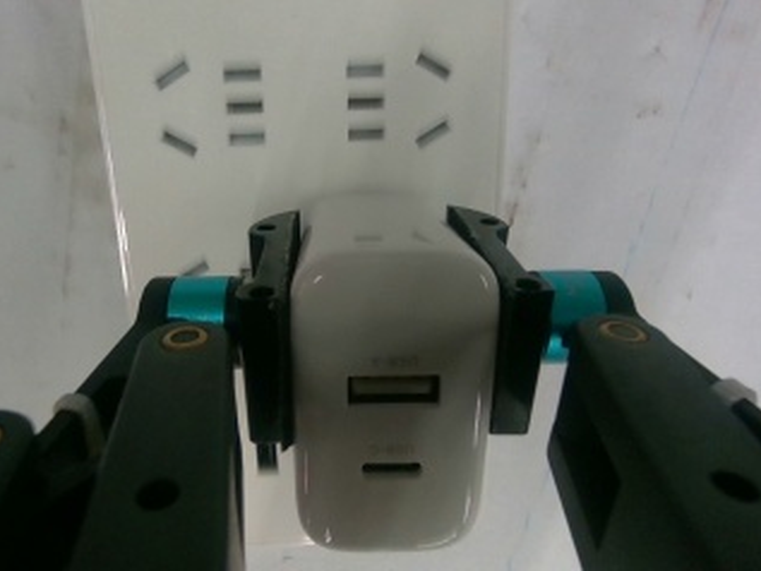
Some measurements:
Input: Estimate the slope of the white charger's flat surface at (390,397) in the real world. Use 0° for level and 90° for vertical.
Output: 2 deg
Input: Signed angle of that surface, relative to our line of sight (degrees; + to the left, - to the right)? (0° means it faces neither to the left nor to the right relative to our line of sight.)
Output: -7
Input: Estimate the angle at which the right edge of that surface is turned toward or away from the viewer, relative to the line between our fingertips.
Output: 0 deg
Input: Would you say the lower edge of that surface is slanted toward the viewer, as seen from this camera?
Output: no
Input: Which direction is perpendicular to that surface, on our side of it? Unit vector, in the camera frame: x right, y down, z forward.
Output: (0.09, 0.30, -0.95)
